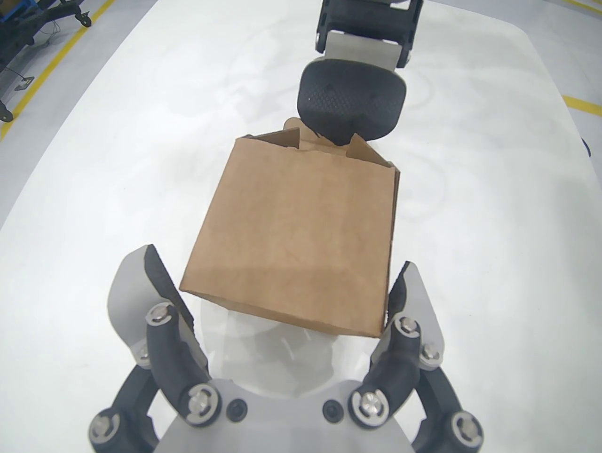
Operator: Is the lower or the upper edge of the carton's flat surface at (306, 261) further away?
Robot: The upper edge
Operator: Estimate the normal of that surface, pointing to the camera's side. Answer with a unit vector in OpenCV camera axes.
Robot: [0.14, -0.39, -0.91]
